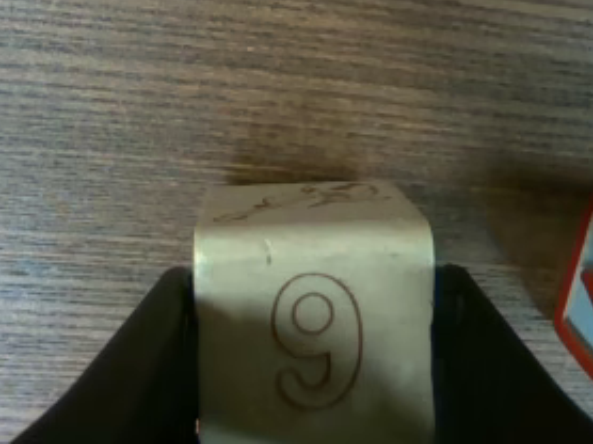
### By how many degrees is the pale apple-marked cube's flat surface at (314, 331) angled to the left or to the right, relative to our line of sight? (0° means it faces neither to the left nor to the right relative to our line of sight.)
4° right

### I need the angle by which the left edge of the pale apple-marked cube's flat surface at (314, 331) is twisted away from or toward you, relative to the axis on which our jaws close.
4° toward

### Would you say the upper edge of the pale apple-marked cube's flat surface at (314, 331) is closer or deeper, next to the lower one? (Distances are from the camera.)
closer

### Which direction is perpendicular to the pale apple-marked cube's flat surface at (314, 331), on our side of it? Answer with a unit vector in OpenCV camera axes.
x=0.05, y=0.23, z=-0.97

